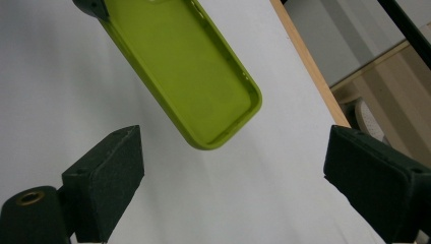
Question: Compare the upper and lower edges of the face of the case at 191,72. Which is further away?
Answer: upper

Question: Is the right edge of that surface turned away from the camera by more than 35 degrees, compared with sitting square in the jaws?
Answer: no

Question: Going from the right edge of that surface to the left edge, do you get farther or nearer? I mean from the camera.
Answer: nearer

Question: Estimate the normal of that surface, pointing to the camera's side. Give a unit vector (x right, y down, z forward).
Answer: (0.43, -0.24, -0.87)

